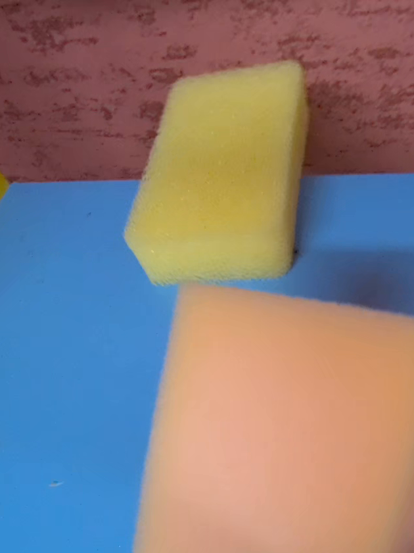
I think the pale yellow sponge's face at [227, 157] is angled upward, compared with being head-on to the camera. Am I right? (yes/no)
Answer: Yes.
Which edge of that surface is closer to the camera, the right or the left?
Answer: Right.
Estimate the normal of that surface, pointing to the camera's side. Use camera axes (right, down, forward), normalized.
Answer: [-0.31, -0.64, -0.70]
